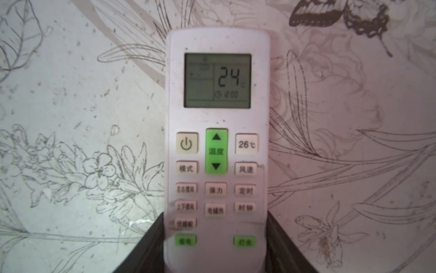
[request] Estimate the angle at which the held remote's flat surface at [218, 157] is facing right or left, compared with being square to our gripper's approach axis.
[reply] 0 degrees
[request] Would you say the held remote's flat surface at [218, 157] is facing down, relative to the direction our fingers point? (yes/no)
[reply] No
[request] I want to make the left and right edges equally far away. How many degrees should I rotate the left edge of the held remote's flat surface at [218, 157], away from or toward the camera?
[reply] Turn it 2 degrees away from the camera
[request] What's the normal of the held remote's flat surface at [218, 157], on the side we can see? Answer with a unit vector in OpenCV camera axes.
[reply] [0.03, 0.02, -1.00]
